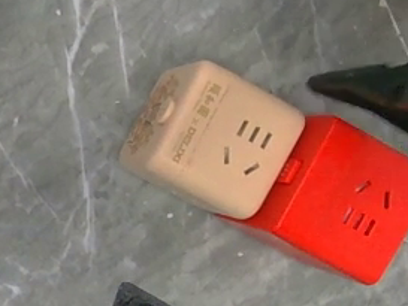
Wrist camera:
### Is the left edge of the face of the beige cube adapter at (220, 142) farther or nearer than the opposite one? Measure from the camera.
nearer

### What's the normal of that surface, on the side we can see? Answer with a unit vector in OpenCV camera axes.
x=0.39, y=0.04, z=-0.92

